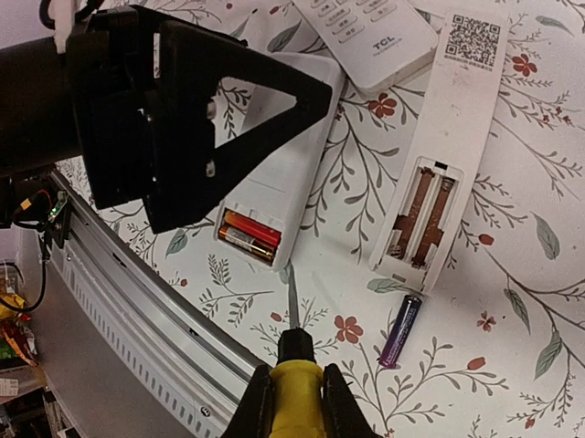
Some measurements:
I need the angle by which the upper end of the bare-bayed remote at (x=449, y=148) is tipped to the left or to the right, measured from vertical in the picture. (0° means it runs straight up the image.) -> 15° right
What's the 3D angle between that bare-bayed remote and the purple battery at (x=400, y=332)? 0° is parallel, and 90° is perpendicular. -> 5°
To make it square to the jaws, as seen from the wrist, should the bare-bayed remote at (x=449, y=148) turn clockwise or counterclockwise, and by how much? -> turn it 16° CCW
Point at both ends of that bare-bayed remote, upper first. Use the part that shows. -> (x=478, y=3) and (x=401, y=286)
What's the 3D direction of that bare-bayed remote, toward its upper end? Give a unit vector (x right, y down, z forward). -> [0.25, -0.94, -0.24]
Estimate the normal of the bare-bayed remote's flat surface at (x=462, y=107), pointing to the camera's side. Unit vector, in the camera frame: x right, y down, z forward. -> [-0.47, 0.02, -0.88]
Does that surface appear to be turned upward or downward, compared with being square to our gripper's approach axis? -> up
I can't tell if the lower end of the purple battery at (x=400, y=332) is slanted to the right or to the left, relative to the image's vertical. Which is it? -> left
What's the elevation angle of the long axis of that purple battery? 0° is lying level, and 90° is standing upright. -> 0°
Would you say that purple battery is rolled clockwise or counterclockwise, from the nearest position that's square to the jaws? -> CW
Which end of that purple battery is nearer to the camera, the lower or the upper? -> upper
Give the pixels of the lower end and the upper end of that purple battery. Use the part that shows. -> (x=383, y=368) and (x=414, y=295)
